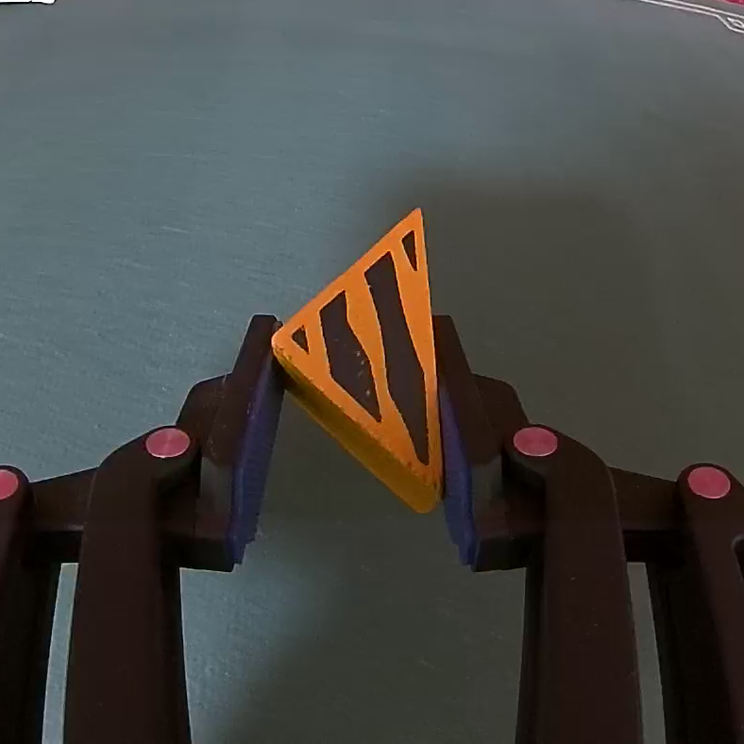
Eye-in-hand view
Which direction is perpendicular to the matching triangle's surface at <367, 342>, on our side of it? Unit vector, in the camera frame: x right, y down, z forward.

x=0.09, y=-0.35, z=-0.93

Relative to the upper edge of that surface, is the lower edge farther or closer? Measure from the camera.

closer

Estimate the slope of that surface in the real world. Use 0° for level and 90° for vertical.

8 deg

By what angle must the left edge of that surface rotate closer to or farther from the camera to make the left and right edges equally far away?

turn it 5 deg farther from the camera

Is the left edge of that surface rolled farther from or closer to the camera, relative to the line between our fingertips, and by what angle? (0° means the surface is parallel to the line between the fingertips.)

3 deg closer

